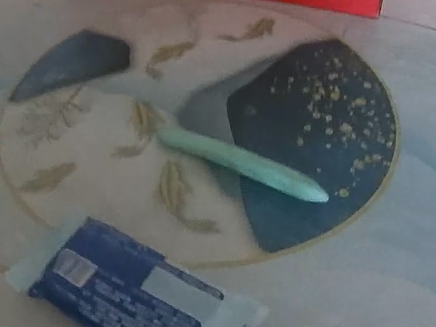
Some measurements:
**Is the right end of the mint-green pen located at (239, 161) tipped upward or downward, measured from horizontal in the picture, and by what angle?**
Down by 21°

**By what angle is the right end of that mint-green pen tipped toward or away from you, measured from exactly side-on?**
Toward by 20°

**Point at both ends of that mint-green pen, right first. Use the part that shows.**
(329, 198) and (148, 127)

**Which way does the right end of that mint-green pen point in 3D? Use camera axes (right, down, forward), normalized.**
(0.87, 0.34, -0.36)

